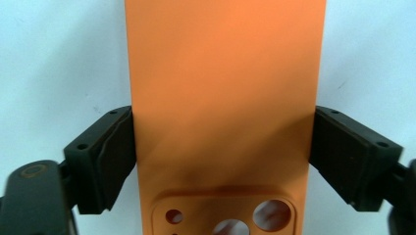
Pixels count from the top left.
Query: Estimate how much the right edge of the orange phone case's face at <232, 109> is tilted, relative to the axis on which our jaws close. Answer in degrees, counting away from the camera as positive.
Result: 1
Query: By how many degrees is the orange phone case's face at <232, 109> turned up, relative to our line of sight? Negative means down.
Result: -10
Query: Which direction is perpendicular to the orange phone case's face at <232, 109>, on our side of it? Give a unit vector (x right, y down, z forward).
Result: [0.01, 0.21, -0.98]
